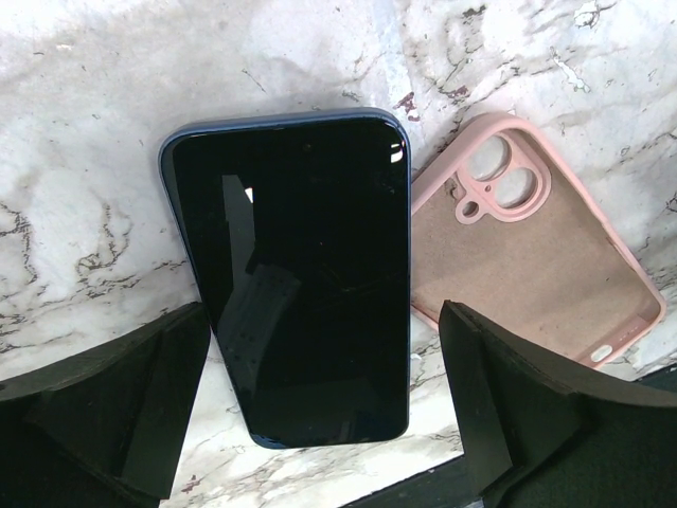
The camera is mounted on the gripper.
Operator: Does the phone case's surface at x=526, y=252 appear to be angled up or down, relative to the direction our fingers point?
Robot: up
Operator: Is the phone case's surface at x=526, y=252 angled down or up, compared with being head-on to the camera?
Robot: down
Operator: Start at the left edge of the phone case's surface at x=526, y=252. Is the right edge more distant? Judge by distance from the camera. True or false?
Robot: true
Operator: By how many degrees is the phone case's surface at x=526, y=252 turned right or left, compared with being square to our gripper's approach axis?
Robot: 13° right
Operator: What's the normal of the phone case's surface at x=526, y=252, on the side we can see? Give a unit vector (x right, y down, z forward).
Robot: x=0.22, y=0.51, z=-0.83
